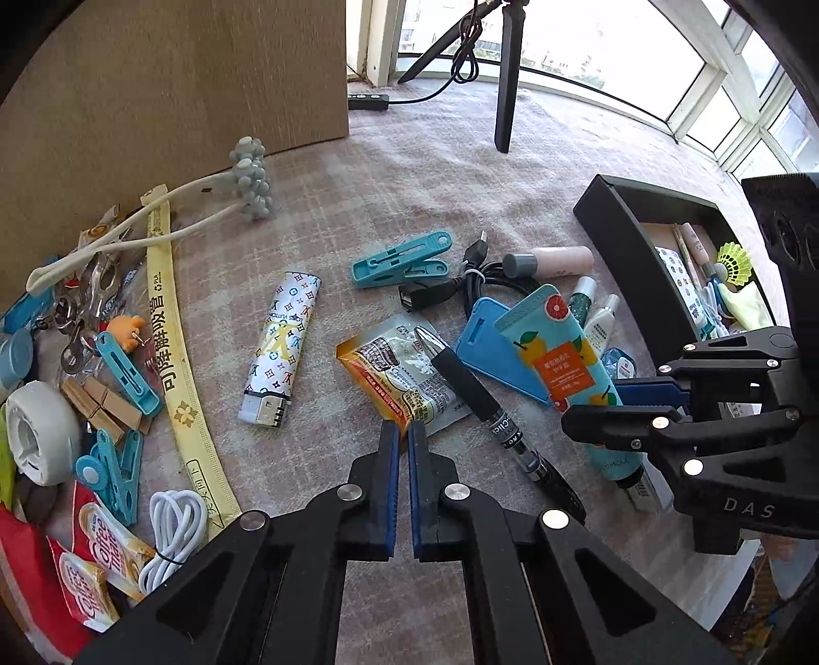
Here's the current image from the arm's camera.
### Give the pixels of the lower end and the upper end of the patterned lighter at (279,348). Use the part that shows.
(259,426) and (305,272)

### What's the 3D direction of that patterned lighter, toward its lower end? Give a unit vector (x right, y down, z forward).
x=-0.15, y=0.90, z=-0.41

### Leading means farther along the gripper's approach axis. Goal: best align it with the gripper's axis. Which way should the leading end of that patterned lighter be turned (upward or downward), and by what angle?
turn it down by 53°

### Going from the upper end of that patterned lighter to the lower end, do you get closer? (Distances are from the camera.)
yes

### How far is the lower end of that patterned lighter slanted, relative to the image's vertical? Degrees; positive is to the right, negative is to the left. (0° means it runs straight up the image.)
-17

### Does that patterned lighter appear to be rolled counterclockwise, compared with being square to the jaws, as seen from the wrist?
no

